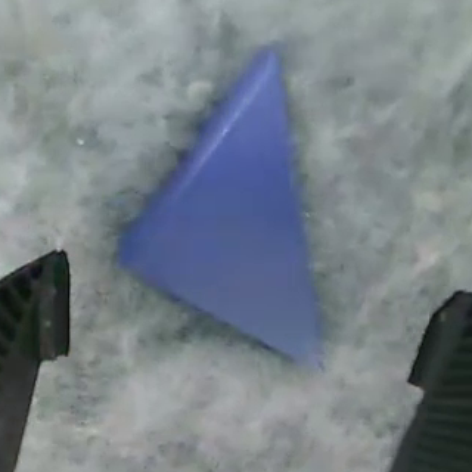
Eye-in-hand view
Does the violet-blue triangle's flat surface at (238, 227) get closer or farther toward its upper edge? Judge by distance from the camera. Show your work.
Normal (right, down, forward): x=0.20, y=0.50, z=-0.84
Result: closer
